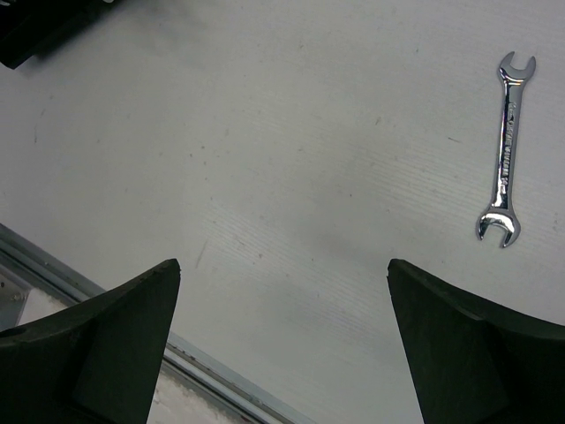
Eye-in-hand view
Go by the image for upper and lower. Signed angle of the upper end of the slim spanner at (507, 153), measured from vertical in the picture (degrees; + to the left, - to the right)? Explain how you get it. Ends: upper (518, 51); lower (496, 246)
Result: -7
